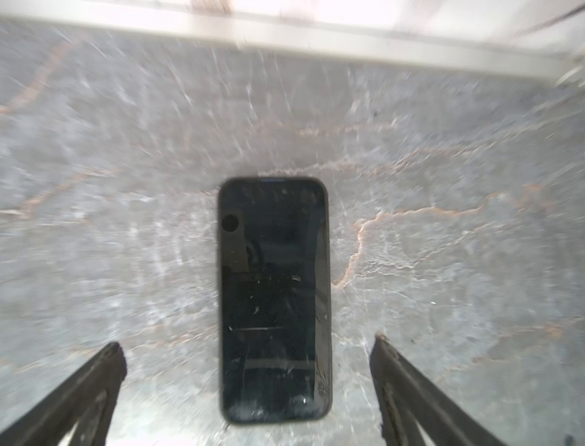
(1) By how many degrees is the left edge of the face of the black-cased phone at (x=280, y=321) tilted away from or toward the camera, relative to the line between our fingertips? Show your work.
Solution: Normal (right, down, forward): (0.19, -0.02, -0.98)
Line between the fingertips: (0.98, -0.01, 0.19)
Result: 0°
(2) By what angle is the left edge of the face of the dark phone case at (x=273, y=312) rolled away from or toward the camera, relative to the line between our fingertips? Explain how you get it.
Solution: Normal (right, down, forward): (0.20, -0.02, -0.98)
Line between the fingertips: (0.98, -0.01, 0.19)
Result: 0°
